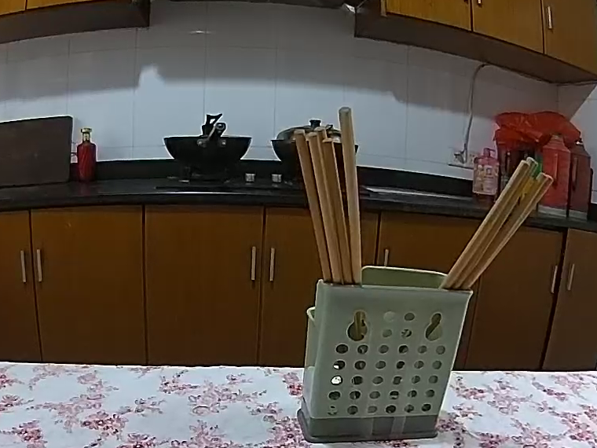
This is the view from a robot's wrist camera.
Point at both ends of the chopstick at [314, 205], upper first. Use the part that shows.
[299, 129] and [327, 281]
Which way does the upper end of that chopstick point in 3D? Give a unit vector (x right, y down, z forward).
[-0.17, -0.83, -0.53]
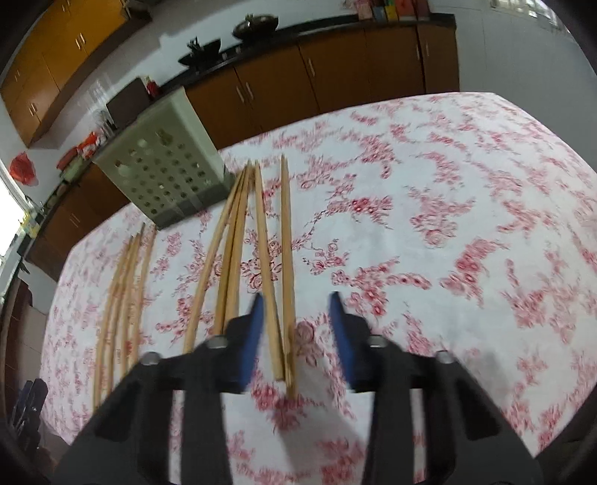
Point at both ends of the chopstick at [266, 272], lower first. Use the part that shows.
[281, 380] and [256, 164]
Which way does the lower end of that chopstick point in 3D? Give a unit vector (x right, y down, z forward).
[0.17, 0.76, -0.62]
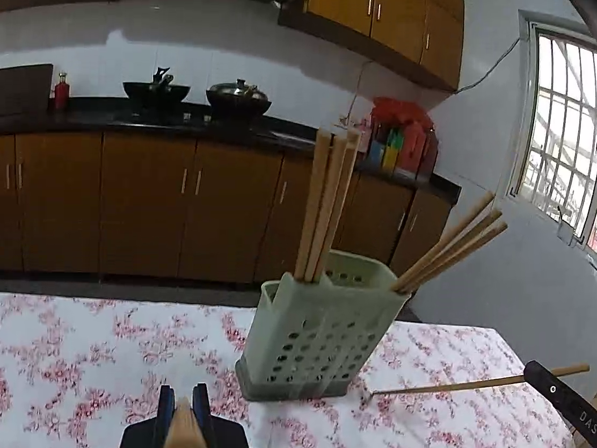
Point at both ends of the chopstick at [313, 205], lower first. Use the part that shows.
[297, 280] and [324, 130]
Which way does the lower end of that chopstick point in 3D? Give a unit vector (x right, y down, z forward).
[-0.13, 0.71, 0.70]
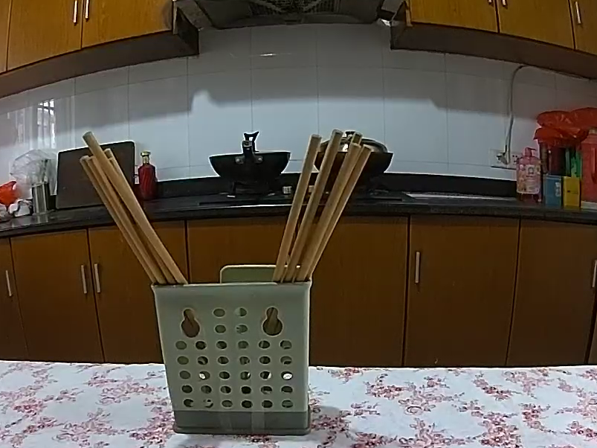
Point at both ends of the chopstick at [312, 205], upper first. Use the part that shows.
[338, 130] and [287, 282]
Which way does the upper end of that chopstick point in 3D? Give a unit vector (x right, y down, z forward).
[0.28, -0.86, -0.42]
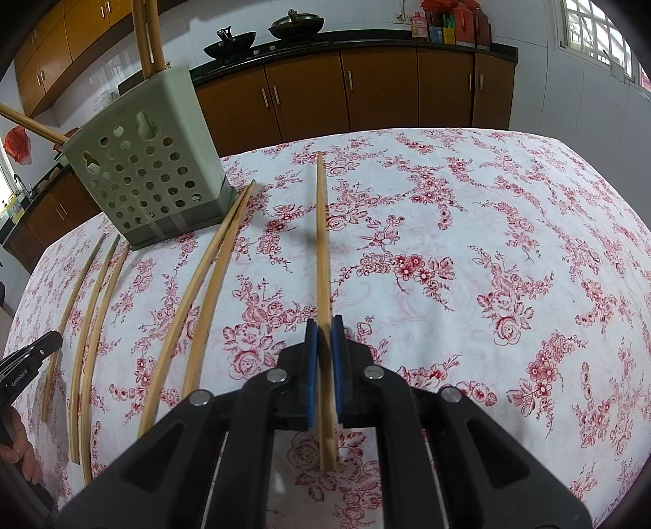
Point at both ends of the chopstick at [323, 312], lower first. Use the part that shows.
[328, 471] and [320, 151]
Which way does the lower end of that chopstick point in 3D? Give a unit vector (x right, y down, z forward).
[0.03, 0.76, -0.65]
